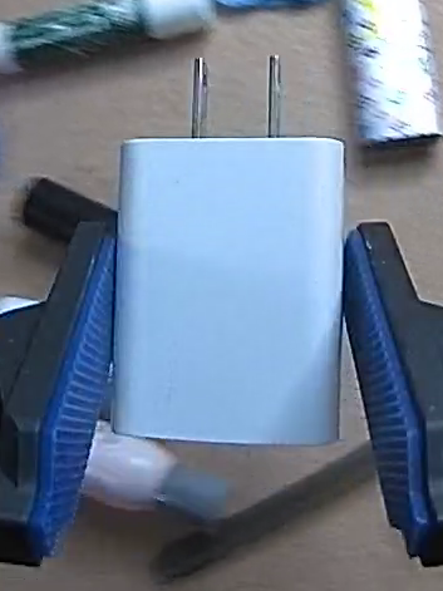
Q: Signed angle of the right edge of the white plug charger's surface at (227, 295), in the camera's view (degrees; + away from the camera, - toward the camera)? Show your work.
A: Normal (right, down, forward): x=-0.11, y=0.01, z=-0.99
Result: -6
